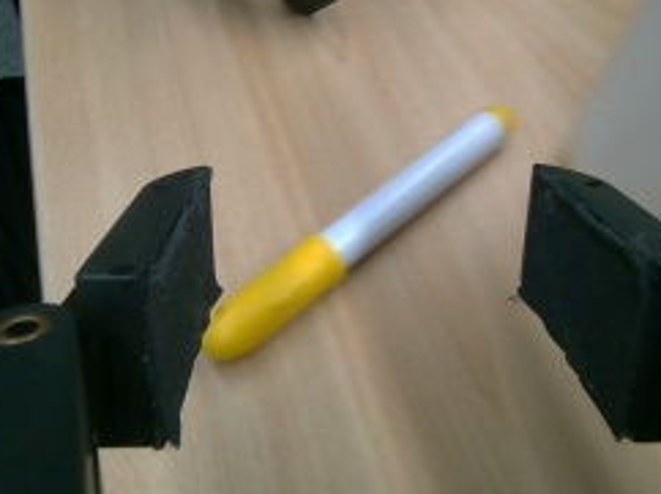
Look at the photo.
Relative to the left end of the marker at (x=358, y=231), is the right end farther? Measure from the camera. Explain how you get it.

Ends: right (x=509, y=113); left (x=204, y=350)
Axis, left to right (right, down, forward): x=0.74, y=-0.57, z=0.34
Result: yes

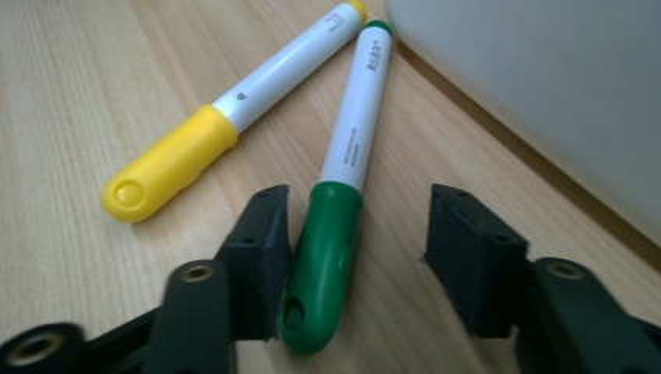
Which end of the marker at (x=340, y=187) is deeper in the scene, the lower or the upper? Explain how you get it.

Ends: upper (x=381, y=21); lower (x=299, y=353)
Axis, lower to upper (right, down, forward): x=0.22, y=-0.84, z=0.49
Result: upper

